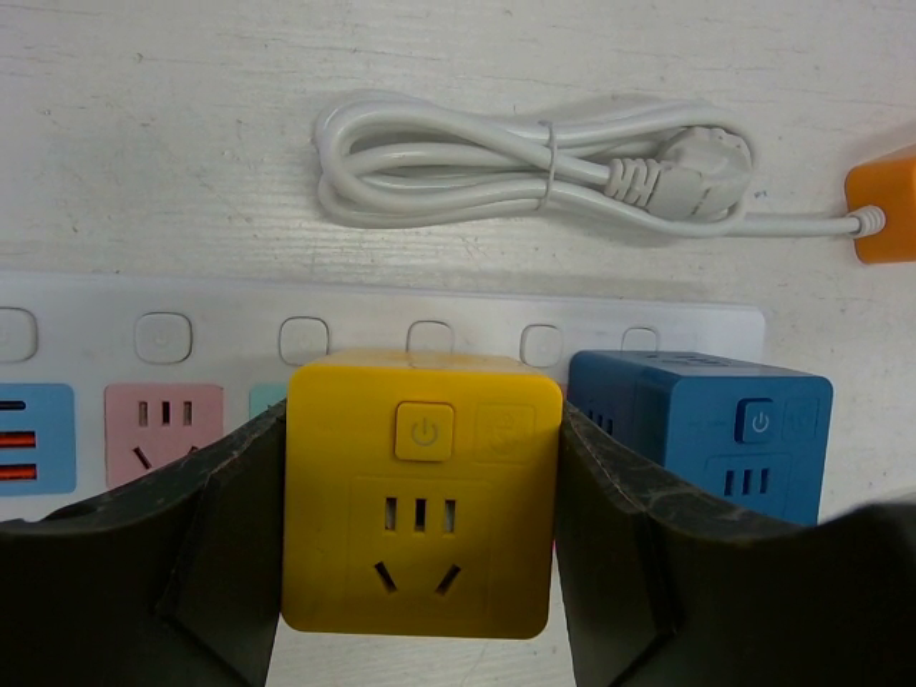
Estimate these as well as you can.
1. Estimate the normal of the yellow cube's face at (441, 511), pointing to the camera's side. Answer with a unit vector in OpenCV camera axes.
x=0.07, y=0.04, z=-1.00
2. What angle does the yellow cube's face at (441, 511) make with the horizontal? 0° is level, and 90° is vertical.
13°
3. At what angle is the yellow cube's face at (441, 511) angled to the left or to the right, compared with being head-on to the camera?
3° right
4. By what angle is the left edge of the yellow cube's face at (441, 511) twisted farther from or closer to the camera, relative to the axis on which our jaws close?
4° closer
